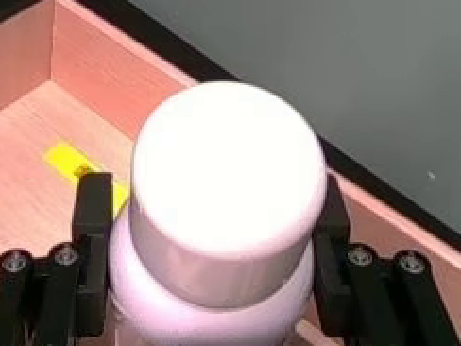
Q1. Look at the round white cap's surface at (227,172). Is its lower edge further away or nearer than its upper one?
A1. nearer

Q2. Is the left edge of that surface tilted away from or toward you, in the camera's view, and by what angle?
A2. 5° toward me

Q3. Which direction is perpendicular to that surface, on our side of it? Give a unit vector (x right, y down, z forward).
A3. (0.08, -0.57, -0.82)

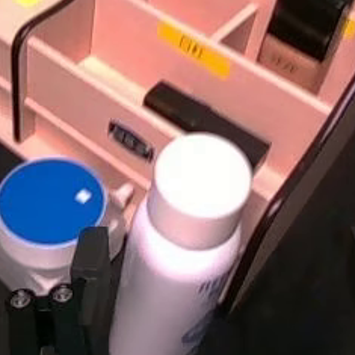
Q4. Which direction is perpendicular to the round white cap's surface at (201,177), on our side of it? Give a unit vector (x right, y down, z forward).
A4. (0.15, -0.50, -0.85)

